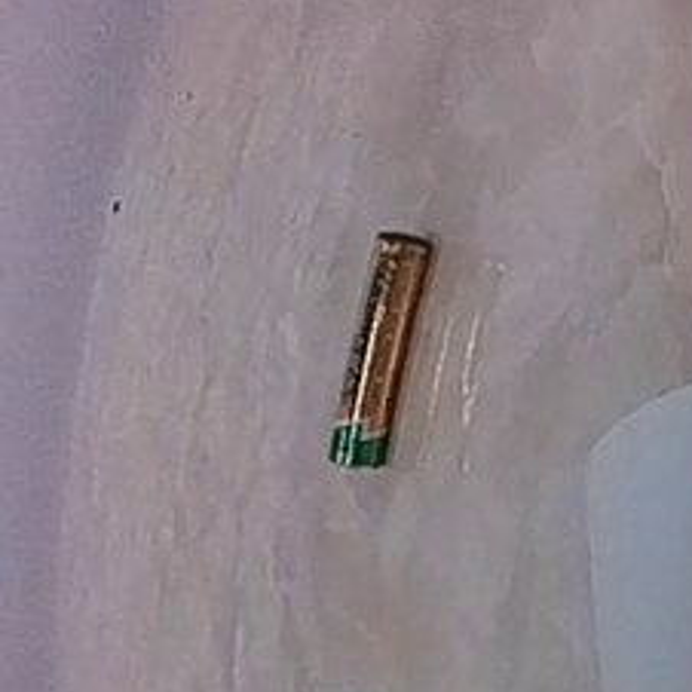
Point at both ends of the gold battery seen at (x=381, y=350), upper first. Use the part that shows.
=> (x=408, y=234) and (x=358, y=467)
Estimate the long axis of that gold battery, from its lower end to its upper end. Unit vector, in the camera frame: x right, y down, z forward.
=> x=0.19, y=-0.98, z=-0.01
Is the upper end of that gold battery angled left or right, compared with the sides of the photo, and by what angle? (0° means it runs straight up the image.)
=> 12° right
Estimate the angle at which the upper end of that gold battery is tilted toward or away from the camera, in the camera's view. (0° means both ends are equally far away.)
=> 1° toward the camera
